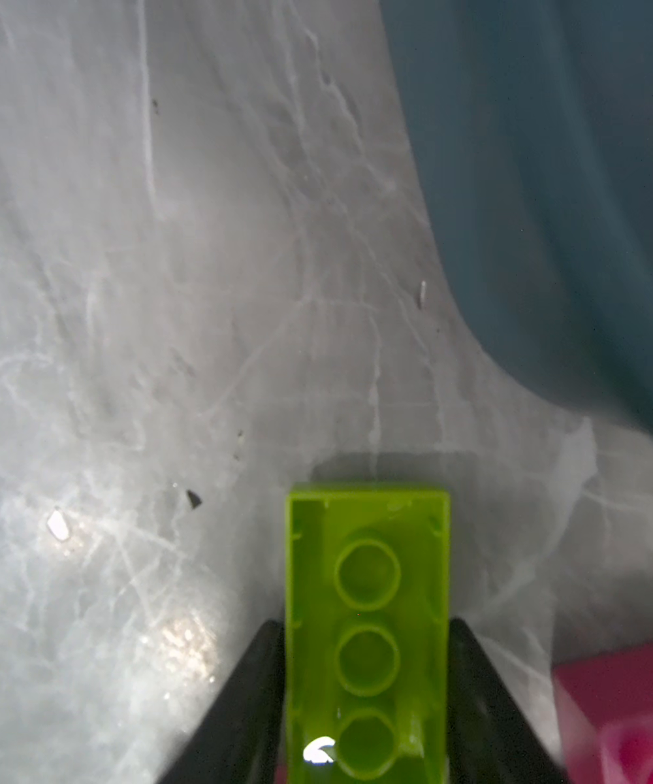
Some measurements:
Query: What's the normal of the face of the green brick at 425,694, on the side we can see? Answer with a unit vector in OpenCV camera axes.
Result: [-0.09, 0.01, -1.00]
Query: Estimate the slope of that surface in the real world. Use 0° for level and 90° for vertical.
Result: 3 degrees.
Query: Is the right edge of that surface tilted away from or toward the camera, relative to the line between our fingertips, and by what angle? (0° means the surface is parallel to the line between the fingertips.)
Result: 0 degrees.
